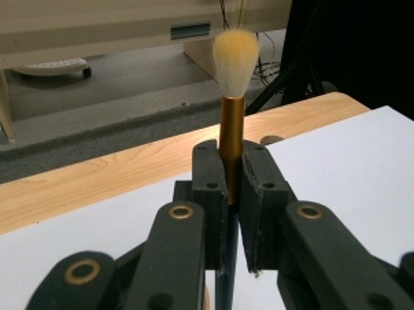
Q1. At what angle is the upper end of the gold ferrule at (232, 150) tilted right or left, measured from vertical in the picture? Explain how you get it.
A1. Ends: upper (231, 96); lower (233, 203)
Result: 1 degree left.

